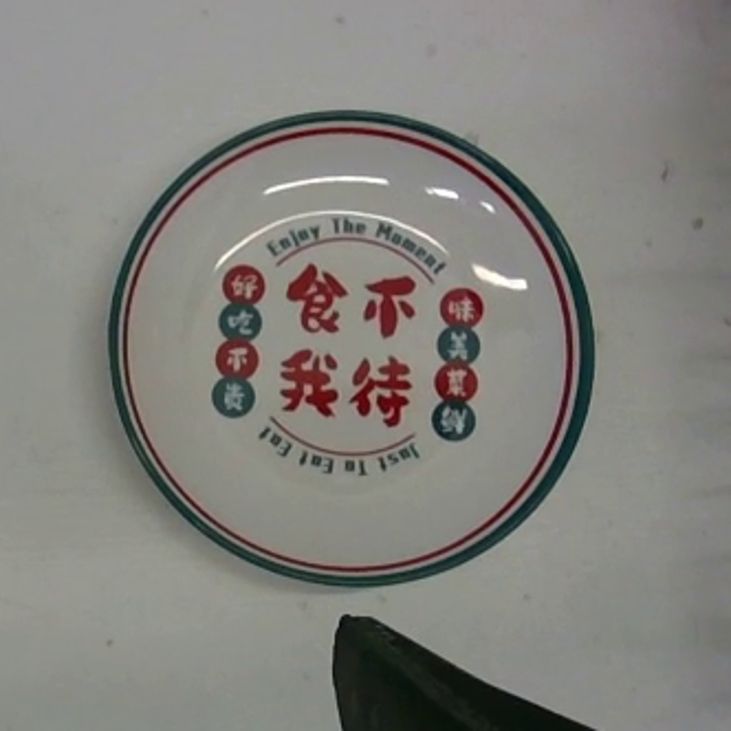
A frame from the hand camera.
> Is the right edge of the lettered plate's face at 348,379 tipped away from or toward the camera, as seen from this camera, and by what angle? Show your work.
Normal (right, down, forward): x=0.24, y=-0.23, z=-0.94
Result: away by 14°
